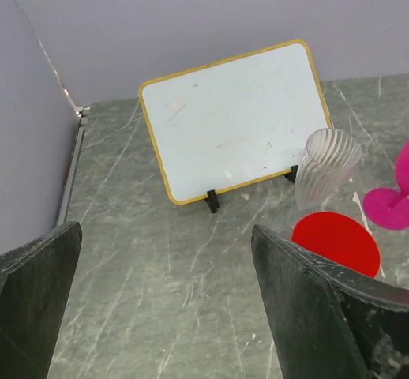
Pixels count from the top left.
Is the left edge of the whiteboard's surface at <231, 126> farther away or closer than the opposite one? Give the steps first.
Normal (right, down, forward): x=0.16, y=0.01, z=-0.99
Result: Closer

